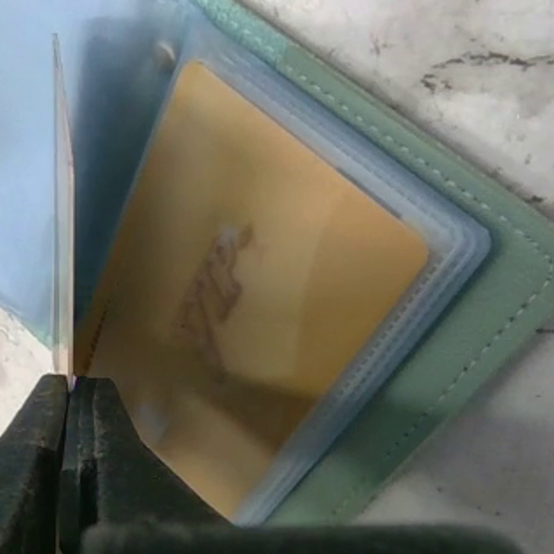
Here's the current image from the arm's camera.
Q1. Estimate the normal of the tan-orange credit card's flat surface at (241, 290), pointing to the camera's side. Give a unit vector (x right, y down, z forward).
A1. x=-0.49, y=0.27, z=-0.83

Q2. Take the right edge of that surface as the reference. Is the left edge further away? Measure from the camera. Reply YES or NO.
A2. YES

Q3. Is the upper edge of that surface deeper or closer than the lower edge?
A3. closer

